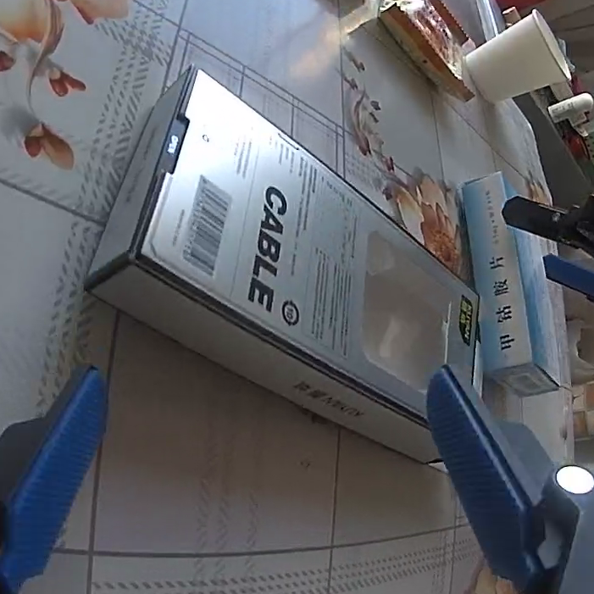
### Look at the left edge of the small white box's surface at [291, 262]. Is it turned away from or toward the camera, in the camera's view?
toward the camera

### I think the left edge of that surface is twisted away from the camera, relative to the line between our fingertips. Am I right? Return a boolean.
false

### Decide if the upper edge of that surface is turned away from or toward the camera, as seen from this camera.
away from the camera

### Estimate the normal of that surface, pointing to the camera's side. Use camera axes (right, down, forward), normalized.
[0.70, -0.23, -0.67]

